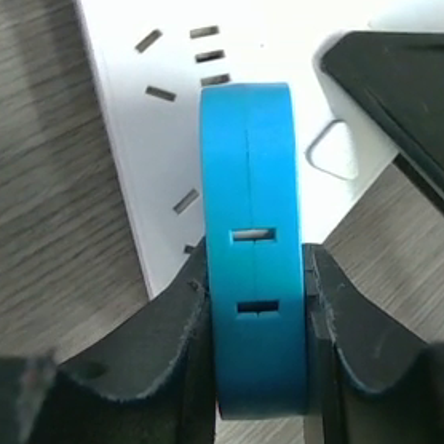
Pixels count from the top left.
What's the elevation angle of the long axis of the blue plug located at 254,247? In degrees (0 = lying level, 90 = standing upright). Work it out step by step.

Ends: lower 266,418; upper 242,83
Axis, upper to lower (right, down, forward): (0.07, 0.99, 0.09)
Up: (0.53, -0.01, -0.85)
Result: 3 degrees.

